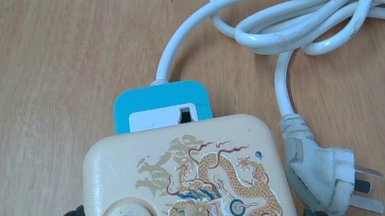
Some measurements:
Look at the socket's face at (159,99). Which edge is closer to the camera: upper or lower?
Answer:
Lower.
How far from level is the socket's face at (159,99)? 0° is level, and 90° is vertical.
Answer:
4 degrees.
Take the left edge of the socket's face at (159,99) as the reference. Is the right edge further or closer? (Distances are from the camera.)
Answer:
Closer.
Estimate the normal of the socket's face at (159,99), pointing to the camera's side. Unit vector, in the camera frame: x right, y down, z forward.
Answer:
[-0.10, -0.50, -0.86]
